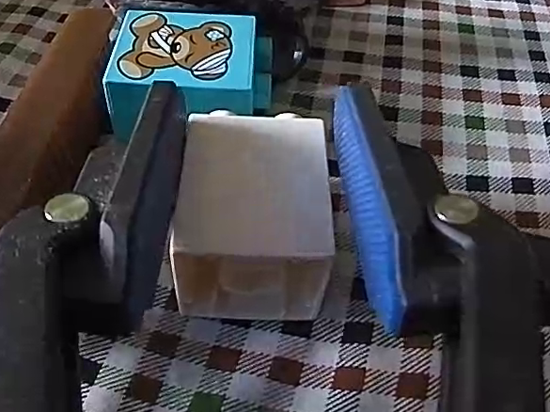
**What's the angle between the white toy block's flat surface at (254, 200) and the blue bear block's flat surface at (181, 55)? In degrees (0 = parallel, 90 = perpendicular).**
2 degrees

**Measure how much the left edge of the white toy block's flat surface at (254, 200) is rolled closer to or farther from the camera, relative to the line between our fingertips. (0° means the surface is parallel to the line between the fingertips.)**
1 degree closer

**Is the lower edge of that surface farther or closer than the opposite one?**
closer

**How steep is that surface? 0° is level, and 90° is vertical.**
2 degrees

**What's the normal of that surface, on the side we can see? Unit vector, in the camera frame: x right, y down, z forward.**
(0.04, -0.55, -0.84)

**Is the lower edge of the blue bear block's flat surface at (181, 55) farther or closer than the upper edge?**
closer

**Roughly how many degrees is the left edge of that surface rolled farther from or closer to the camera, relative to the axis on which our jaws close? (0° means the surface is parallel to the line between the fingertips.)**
1 degree closer

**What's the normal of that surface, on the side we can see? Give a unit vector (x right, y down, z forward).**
(0.04, -0.57, -0.82)

